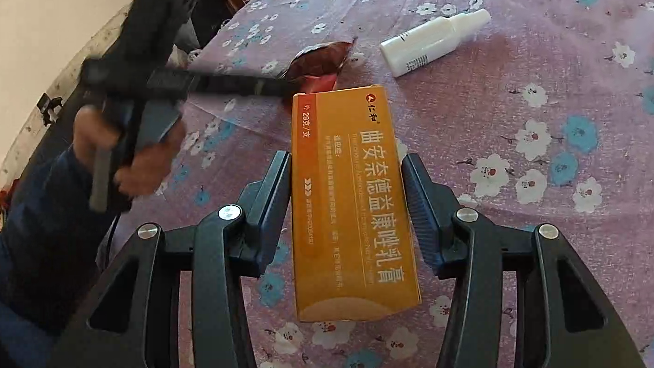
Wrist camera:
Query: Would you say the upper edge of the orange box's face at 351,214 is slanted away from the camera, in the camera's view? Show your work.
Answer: Normal (right, down, forward): x=-0.11, y=-0.36, z=-0.93
Result: yep
